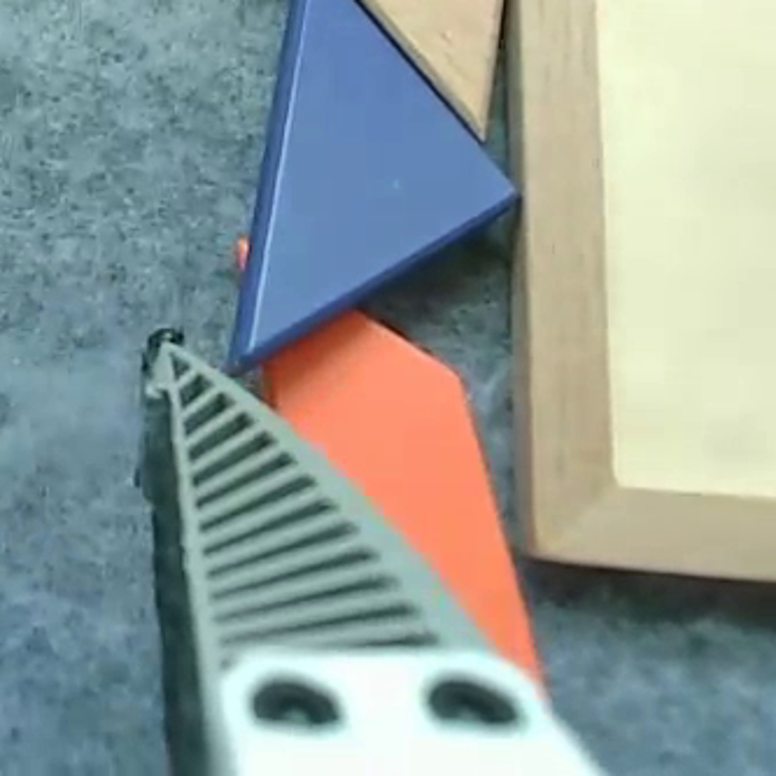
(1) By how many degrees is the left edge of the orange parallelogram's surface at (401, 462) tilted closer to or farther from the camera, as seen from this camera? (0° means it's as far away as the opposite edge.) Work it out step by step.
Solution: Normal (right, down, forward): (0.17, -0.22, -0.96)
Result: 10 degrees closer
